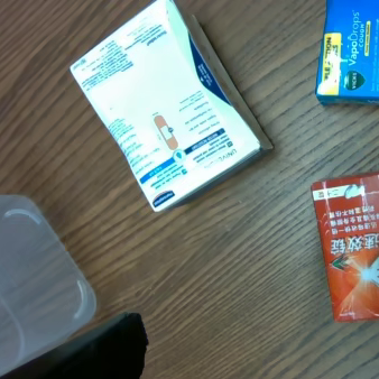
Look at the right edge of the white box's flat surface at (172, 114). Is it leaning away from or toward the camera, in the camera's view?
Toward
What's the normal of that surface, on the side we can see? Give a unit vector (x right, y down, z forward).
[-0.40, 0.01, -0.92]
